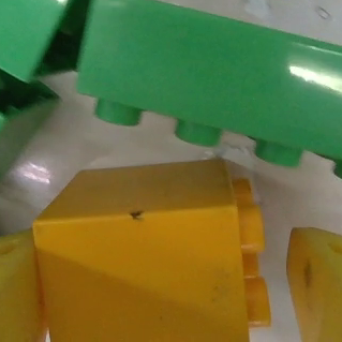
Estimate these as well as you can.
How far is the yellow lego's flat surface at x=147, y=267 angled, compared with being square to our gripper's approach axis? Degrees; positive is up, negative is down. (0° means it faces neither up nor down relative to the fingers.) 20
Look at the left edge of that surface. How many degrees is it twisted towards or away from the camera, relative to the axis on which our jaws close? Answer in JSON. {"direction": "away", "degrees": 3}
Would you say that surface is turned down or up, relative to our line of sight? down
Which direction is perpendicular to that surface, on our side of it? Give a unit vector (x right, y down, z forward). x=-0.06, y=0.29, z=-0.96
